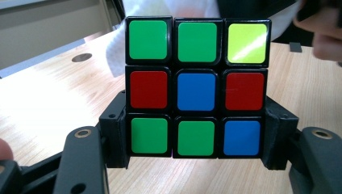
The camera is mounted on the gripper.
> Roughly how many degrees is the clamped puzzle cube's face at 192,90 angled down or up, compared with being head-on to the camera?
5 degrees down
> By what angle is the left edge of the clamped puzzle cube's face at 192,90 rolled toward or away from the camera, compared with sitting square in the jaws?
2 degrees away from the camera
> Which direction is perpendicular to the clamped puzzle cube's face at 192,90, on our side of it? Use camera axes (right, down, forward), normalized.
(-0.03, 0.11, -0.99)
